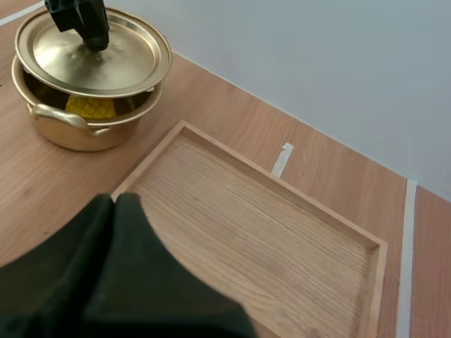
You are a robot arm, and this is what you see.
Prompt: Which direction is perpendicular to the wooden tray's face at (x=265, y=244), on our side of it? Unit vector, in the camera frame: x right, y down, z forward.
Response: (0.33, -0.59, -0.74)

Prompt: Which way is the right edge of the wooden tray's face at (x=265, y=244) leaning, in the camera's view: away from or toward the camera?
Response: away

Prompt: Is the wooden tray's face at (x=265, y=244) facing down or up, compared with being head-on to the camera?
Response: up

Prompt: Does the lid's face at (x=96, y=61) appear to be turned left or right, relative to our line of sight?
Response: right

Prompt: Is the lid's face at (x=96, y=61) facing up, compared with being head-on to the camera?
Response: yep

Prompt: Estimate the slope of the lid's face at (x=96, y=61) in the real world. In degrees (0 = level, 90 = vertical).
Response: 5 degrees

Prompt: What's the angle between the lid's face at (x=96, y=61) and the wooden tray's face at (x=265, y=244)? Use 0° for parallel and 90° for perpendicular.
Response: 5 degrees

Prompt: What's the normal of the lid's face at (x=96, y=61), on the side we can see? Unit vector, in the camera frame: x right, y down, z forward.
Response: (0.40, -0.58, -0.71)

